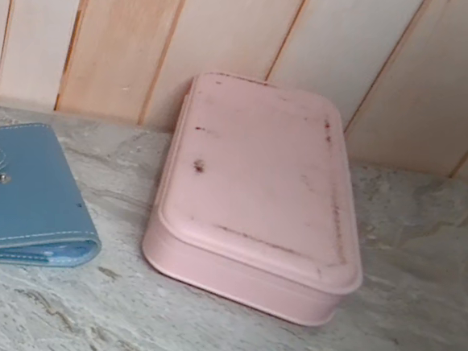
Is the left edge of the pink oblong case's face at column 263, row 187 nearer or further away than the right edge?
Nearer
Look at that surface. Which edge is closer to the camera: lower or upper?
Lower
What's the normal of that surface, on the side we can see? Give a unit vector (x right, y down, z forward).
x=0.37, y=-0.80, z=-0.48
